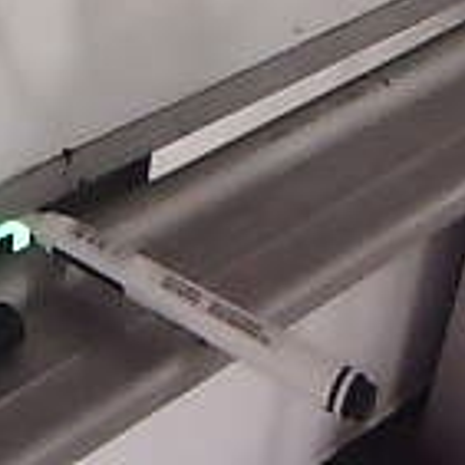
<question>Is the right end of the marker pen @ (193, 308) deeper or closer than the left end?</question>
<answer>closer</answer>
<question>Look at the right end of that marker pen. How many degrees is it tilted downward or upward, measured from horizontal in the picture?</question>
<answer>down by 28°</answer>
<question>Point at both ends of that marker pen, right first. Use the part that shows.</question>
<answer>(375, 406) and (28, 219)</answer>
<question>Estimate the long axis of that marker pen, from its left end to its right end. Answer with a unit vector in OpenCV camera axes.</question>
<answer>(0.85, 0.38, -0.36)</answer>
